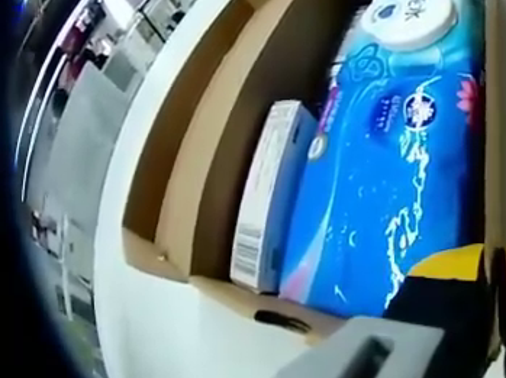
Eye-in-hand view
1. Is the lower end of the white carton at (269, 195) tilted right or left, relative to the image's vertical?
Left.
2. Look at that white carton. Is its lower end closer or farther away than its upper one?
Closer.
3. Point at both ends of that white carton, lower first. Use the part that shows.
(252, 290) and (300, 102)
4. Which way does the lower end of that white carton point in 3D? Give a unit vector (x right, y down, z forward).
x=-0.32, y=0.92, z=-0.20
